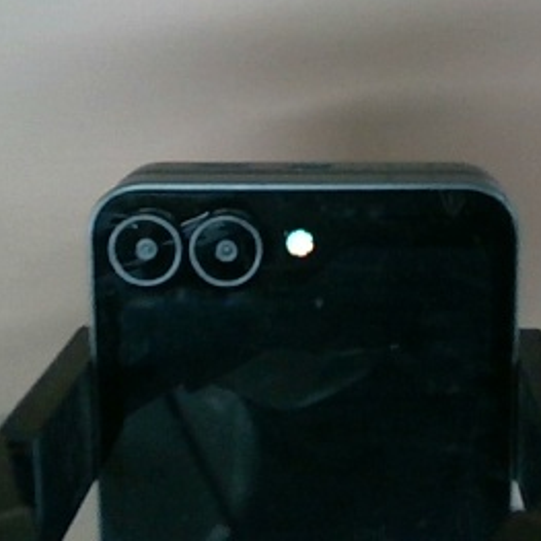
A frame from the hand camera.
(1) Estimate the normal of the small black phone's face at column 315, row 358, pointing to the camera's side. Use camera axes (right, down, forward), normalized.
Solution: (-0.10, 0.32, -0.94)
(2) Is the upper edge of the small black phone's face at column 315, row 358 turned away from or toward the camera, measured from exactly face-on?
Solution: Toward
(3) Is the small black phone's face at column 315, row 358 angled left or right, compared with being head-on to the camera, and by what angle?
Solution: Left by 3°
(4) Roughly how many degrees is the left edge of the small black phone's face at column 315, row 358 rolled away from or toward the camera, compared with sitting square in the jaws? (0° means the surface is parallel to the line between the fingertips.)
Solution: Toward by 1°
